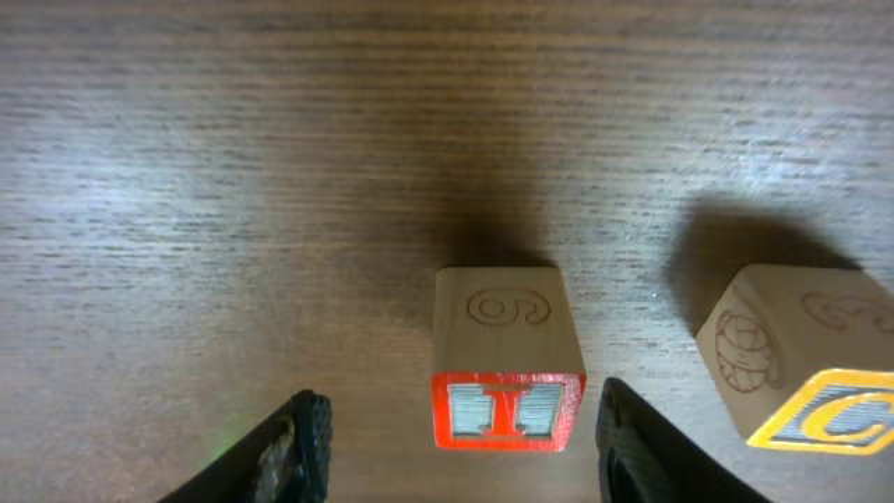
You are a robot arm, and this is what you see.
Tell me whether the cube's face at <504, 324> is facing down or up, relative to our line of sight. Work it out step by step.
Normal (right, down, forward): [-0.03, -0.75, -0.66]
Result: up
